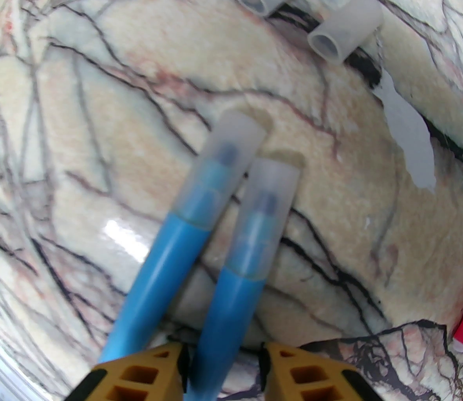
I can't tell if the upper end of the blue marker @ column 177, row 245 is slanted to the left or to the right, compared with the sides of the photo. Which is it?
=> Right
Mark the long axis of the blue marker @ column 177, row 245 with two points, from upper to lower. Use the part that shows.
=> column 250, row 117 and column 111, row 369
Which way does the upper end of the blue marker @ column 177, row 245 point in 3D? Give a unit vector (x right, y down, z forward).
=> (0.50, -0.87, -0.01)
